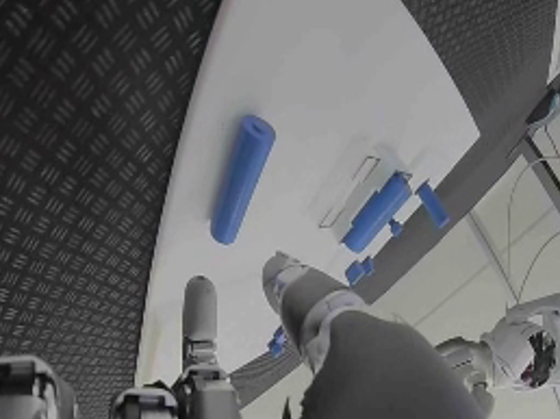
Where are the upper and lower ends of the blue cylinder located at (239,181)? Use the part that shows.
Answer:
(261,119) and (219,242)
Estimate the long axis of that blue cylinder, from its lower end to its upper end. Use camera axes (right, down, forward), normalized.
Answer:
x=0.41, y=-0.70, z=-0.58
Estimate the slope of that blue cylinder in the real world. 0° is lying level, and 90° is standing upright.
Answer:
0 deg
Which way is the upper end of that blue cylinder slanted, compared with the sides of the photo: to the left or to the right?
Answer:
Right
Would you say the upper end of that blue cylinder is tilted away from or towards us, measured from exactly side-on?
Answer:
Towards
